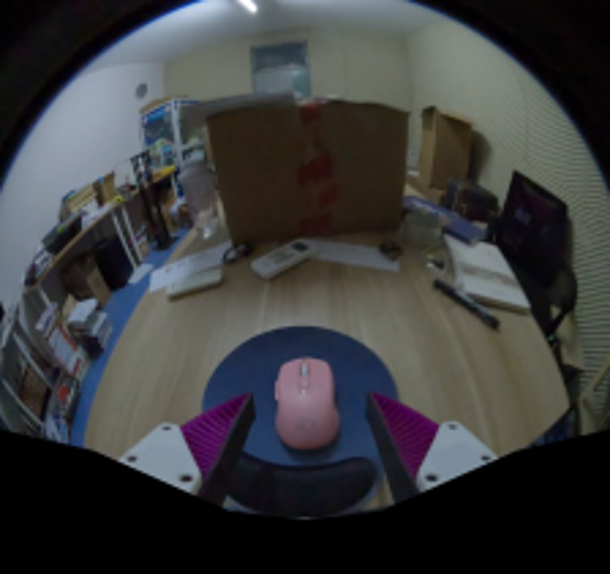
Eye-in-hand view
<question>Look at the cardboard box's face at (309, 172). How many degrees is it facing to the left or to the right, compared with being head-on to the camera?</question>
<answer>to the right by 8 deg</answer>
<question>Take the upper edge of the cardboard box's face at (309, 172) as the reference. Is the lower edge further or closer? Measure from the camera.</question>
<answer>further</answer>
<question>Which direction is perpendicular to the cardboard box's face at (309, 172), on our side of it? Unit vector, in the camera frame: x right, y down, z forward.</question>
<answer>x=0.12, y=0.61, z=-0.78</answer>
